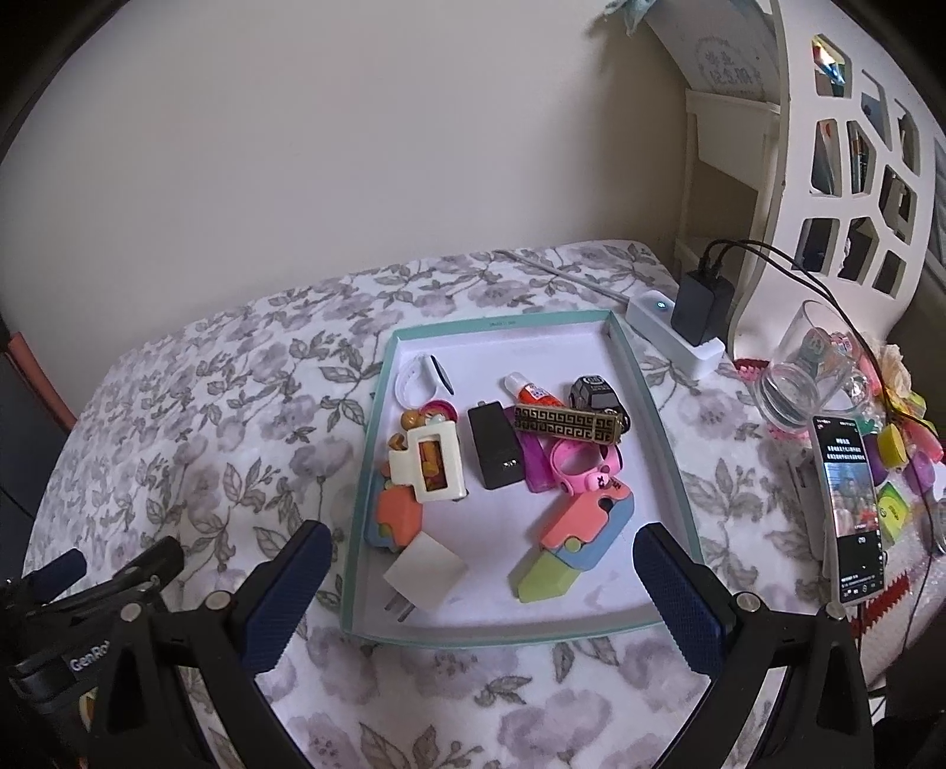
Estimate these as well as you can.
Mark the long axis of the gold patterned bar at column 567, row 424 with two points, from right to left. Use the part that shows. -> column 624, row 433 and column 511, row 415
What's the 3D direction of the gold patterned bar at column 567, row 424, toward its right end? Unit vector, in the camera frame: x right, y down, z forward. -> x=0.78, y=0.08, z=-0.62
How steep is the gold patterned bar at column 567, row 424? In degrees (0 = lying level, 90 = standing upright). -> 16 deg
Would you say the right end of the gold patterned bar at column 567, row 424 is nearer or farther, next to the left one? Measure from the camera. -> Nearer
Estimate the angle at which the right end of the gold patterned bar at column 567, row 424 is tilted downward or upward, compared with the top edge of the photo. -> Downward by 9 deg
